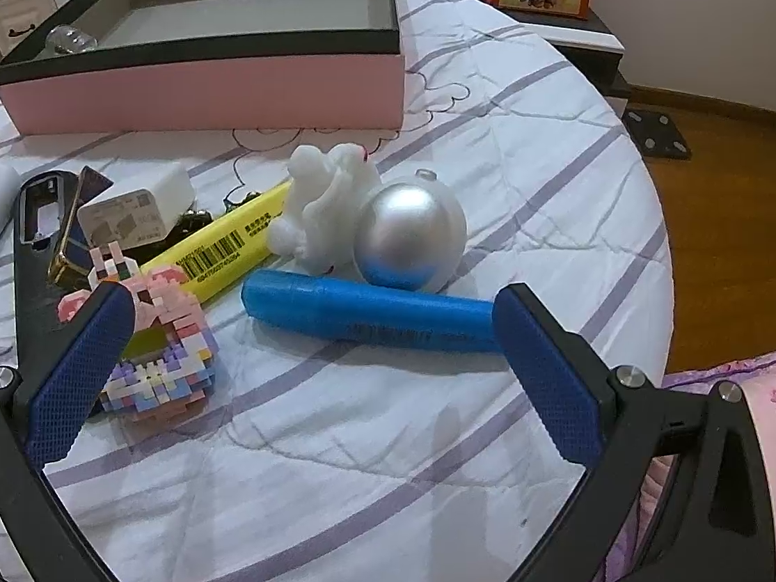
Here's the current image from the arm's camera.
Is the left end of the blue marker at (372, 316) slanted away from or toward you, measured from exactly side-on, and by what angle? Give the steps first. Ends: left (241, 291); right (504, 331)
Axis, right to left (right, down, forward): (-0.99, -0.15, -0.02)
Result: 0°
